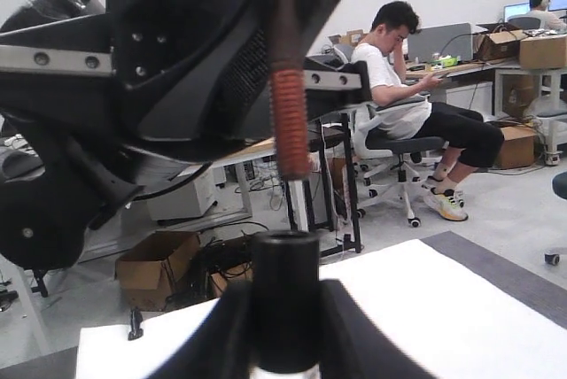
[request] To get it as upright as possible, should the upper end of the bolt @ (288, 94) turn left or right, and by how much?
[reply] Turn it 5 deg left
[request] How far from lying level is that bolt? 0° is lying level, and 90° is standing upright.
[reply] 73 deg
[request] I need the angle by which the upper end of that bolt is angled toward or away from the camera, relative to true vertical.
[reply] 16 deg away from the camera
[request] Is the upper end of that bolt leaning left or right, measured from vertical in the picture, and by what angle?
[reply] 4 deg left
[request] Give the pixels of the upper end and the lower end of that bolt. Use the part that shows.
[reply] (282, 0) and (293, 179)
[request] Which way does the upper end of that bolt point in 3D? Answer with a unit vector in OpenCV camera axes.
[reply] x=-0.06, y=-1.00, z=-0.02
